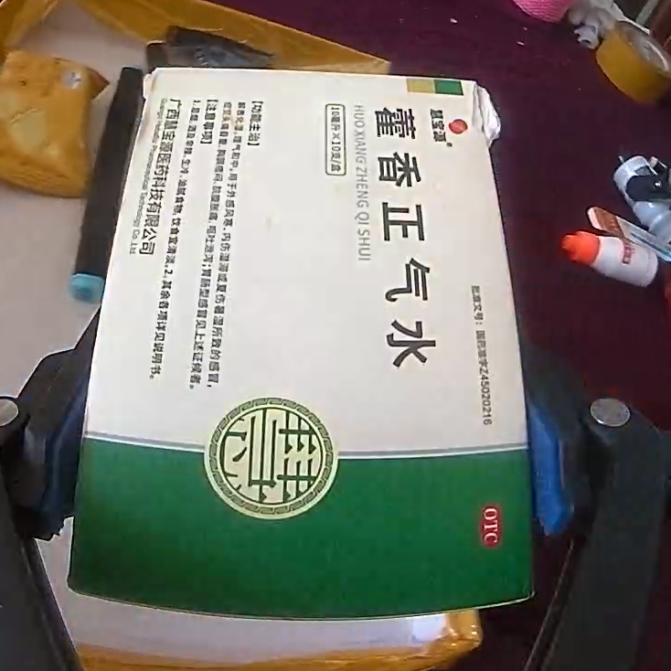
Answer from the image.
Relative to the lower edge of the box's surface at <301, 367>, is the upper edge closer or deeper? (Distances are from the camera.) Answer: Deeper
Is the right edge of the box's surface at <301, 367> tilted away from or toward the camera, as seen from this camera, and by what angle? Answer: Away by 1°
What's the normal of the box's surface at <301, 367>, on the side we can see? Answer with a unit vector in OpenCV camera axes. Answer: [0.07, -0.27, -0.96]
